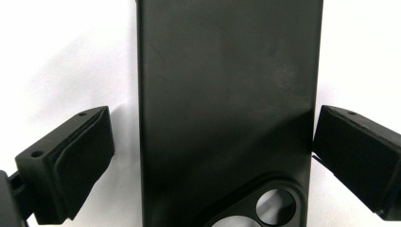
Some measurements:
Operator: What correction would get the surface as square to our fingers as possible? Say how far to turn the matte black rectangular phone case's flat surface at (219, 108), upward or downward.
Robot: turn it down by 11 degrees
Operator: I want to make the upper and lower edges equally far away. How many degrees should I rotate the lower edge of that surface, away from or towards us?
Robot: turn it towards us by 5 degrees
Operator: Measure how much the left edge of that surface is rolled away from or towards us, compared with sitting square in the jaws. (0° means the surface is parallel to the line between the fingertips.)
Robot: towards by 4 degrees
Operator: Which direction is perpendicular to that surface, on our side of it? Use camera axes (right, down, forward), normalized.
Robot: x=0.06, y=0.11, z=-0.99
